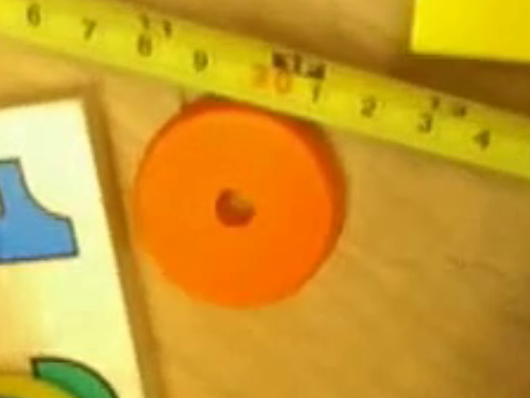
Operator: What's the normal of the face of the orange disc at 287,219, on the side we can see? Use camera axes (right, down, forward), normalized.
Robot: x=-0.14, y=0.27, z=-0.95
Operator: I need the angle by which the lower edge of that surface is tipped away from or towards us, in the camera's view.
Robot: 17° away
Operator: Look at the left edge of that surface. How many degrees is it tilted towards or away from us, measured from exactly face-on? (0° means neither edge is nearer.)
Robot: 8° away
